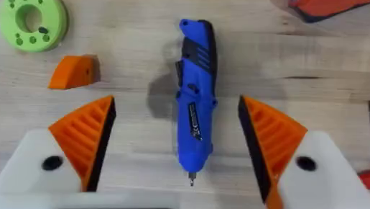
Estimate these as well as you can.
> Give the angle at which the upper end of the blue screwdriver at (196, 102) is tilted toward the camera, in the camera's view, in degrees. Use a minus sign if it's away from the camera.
6
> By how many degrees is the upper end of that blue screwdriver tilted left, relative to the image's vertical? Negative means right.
-3
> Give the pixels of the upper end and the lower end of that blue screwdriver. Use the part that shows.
(200, 20) and (191, 186)
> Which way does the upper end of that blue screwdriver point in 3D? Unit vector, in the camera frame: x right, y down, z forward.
x=0.05, y=-0.99, z=-0.10
